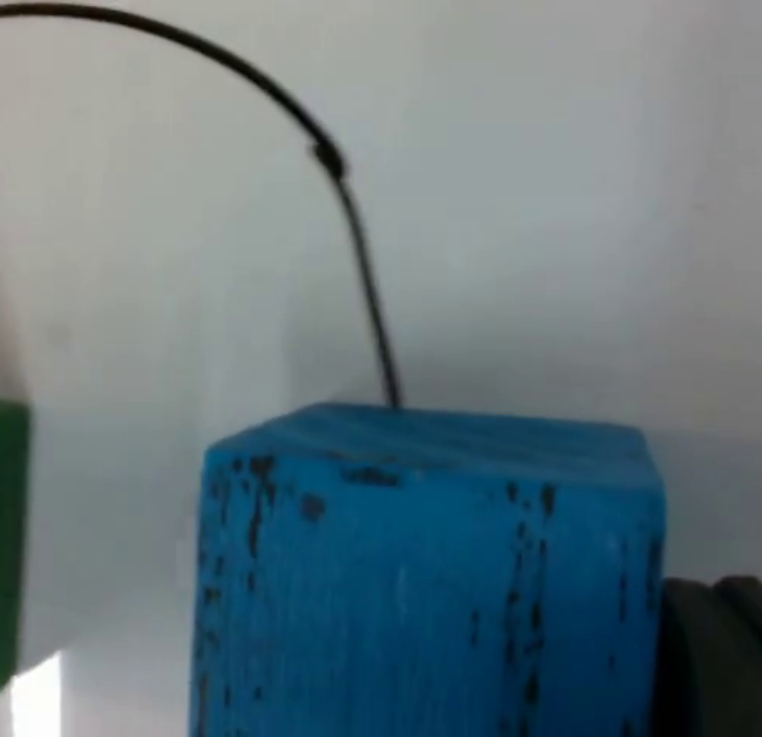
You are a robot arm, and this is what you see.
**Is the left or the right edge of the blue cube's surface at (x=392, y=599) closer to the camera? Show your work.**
Normal (right, down, forward): (-0.20, -0.03, -0.98)
Result: right

